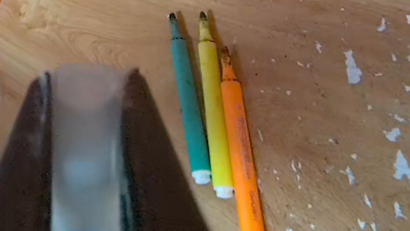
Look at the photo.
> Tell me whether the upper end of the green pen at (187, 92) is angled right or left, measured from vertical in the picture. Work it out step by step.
Ends: upper (172, 13); lower (204, 184)
Result: Left
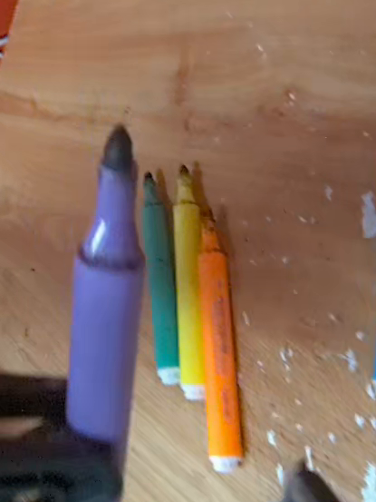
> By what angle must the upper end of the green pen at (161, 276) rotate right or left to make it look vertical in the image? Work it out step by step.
Ends: upper (151, 172); lower (171, 385)
Result: Turn it right by 5 degrees
